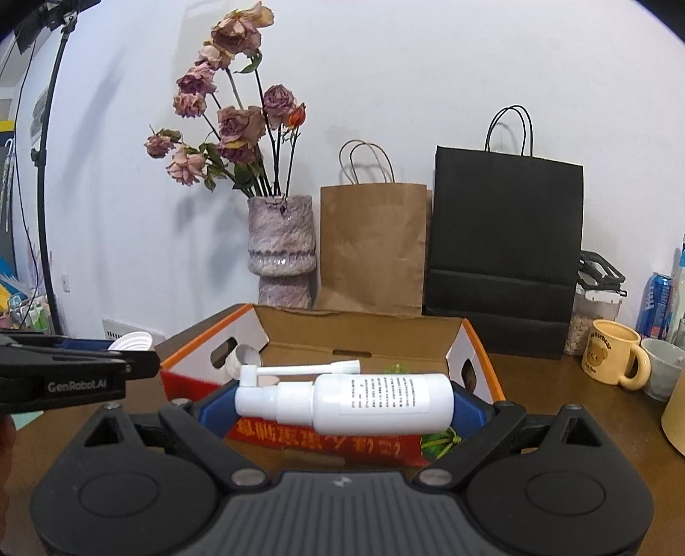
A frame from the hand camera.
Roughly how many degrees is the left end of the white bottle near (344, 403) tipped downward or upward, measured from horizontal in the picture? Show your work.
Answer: Ends: left (235, 394); right (453, 405)
Result: up by 3 degrees
